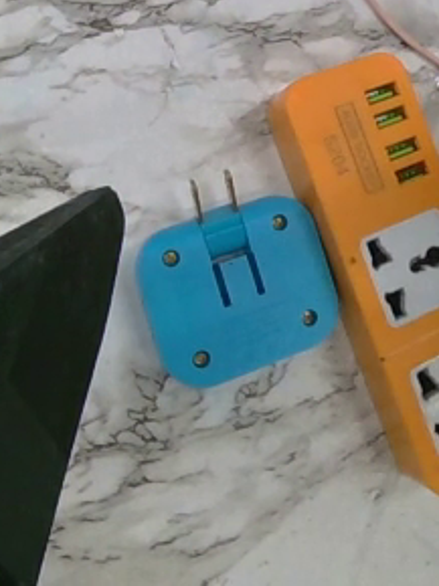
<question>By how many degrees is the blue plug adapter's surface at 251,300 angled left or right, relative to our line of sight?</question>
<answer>9° right</answer>
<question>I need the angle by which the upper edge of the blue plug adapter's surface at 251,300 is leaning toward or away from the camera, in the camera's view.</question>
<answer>2° toward</answer>
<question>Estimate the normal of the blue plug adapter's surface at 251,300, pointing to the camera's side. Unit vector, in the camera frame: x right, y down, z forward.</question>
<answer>x=0.13, y=0.03, z=-0.99</answer>
